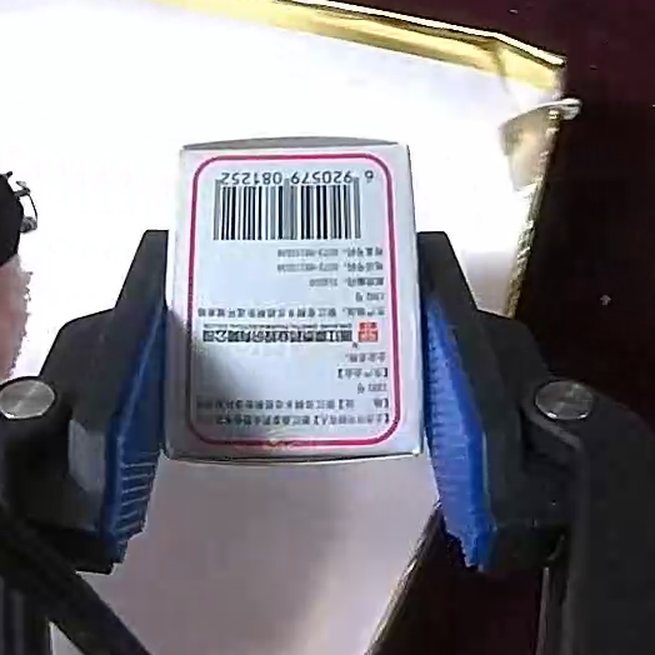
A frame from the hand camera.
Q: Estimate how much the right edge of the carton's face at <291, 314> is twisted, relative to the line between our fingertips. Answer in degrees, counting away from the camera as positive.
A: -4
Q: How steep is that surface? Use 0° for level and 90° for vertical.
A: 18°
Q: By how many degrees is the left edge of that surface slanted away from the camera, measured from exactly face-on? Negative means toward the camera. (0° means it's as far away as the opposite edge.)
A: 3
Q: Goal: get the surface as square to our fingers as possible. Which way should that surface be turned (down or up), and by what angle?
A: turn it 41° down
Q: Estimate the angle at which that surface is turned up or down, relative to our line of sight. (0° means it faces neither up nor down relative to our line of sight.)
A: 7° up
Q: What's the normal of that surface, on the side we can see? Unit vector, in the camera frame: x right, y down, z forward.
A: [-0.01, -0.11, -0.99]
